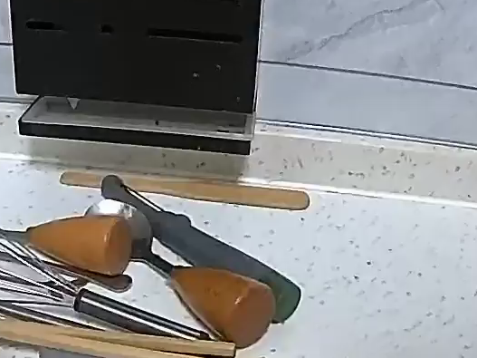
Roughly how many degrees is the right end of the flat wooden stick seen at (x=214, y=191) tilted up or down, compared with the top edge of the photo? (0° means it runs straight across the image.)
6° down.
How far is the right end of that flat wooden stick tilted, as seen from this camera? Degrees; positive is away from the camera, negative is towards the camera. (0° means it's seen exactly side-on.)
-5
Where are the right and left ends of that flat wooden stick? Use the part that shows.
(x=310, y=202) and (x=117, y=180)
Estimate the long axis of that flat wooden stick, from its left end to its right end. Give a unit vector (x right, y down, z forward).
(0.99, 0.11, -0.04)
